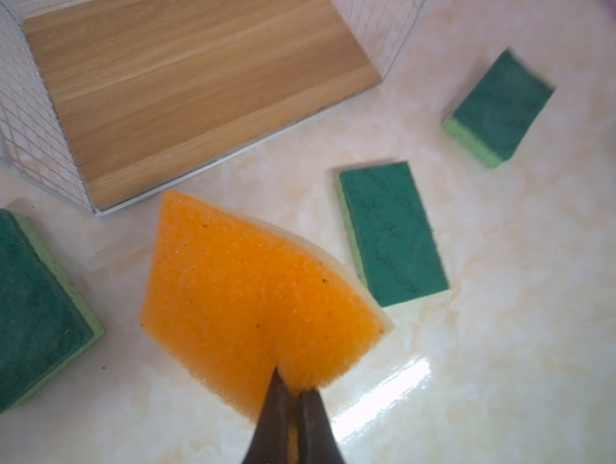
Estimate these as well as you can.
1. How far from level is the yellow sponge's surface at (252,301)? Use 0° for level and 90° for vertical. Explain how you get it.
Normal (right, down, forward): x=-0.37, y=-0.12, z=-0.92
Up: x=0.18, y=-0.24, z=-0.95
Result: 33°
